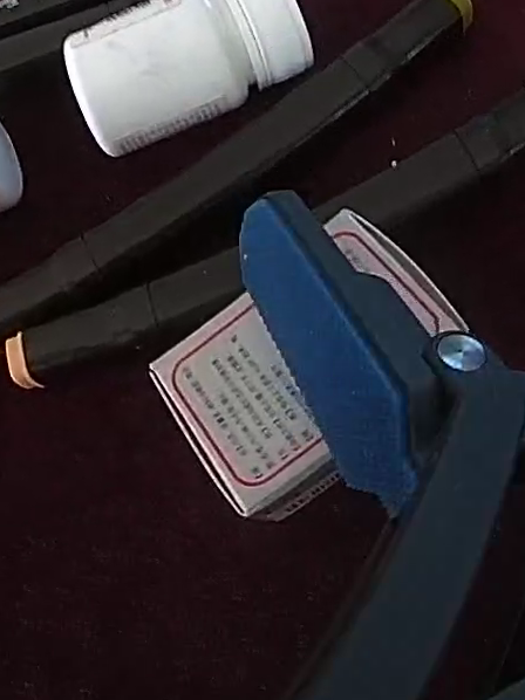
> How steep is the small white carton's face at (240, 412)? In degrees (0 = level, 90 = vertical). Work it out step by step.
Normal (right, down, forward): (-0.21, -0.24, -0.95)
Up: (-0.19, -0.25, -0.95)
Result: 1 degree
